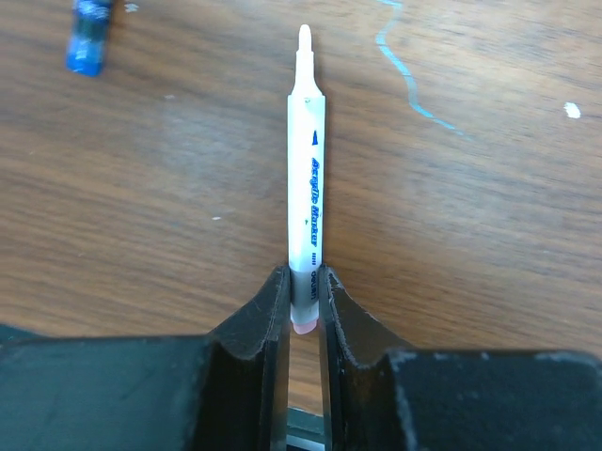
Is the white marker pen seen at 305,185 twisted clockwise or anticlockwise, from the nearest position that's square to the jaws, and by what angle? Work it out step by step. Ends: upper 305,24; lower 305,333
Axis, lower to upper (right, down, forward): [0.00, -0.96, -0.28]
Fingers: [0.01, -0.76, 0.65]
Result: 0°
